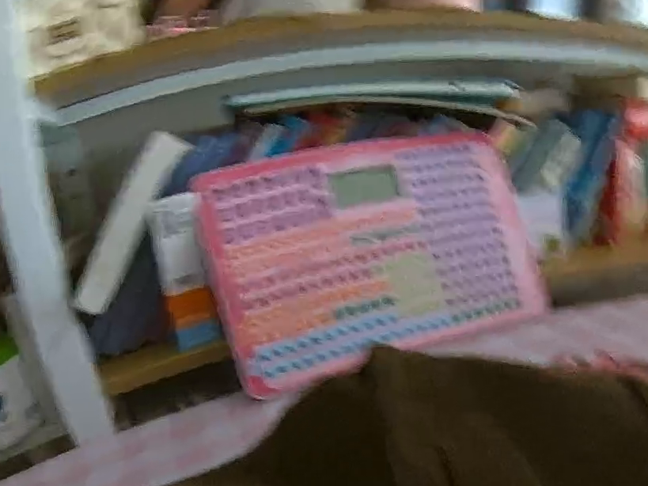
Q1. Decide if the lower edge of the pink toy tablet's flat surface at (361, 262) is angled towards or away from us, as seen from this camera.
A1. towards

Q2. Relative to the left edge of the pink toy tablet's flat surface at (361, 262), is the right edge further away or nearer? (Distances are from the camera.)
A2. further away

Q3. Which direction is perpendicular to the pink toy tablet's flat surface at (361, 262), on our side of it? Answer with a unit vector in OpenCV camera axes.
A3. (0.22, -0.33, -0.92)

